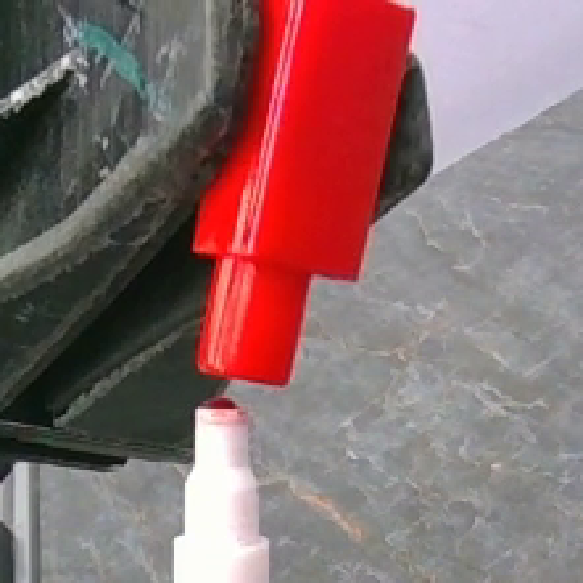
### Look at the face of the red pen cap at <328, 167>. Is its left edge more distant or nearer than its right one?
Nearer.

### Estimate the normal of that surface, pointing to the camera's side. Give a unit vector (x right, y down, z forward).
[0.30, 0.08, -0.95]

